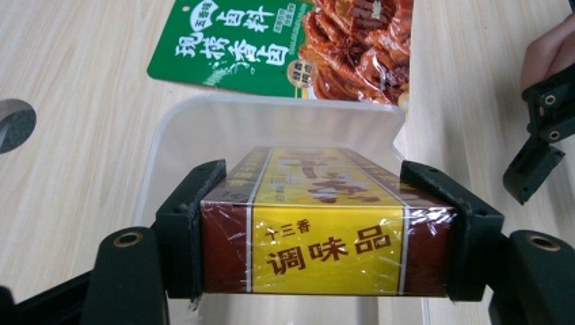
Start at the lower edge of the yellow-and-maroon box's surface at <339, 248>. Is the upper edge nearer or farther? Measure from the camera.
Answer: nearer
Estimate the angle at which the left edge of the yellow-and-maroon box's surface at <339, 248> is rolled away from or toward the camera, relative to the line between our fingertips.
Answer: 1° toward the camera
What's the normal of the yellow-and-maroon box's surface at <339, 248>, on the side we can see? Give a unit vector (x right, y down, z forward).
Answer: x=0.01, y=0.20, z=-0.98
